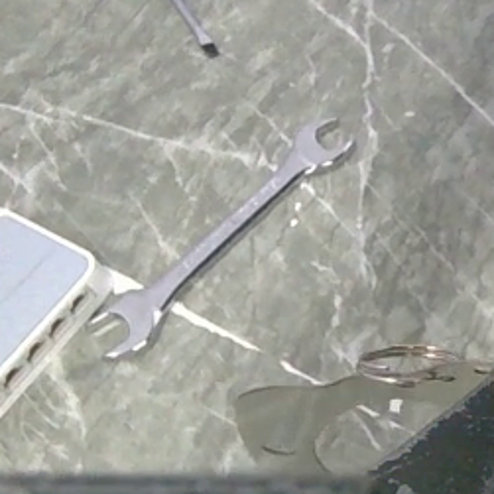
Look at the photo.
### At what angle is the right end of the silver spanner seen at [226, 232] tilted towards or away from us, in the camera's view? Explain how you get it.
Ends: right [341, 124]; left [99, 351]
Axis, left to right (right, down, forward): x=0.68, y=-0.71, z=0.19
Result: 11 degrees away

